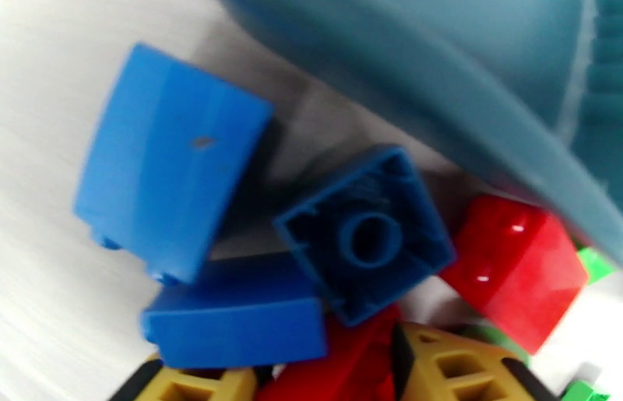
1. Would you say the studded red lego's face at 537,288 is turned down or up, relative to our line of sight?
Down.
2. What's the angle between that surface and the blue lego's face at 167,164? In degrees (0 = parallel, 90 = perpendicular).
5°.
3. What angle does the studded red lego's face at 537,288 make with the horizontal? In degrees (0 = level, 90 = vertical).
2°.
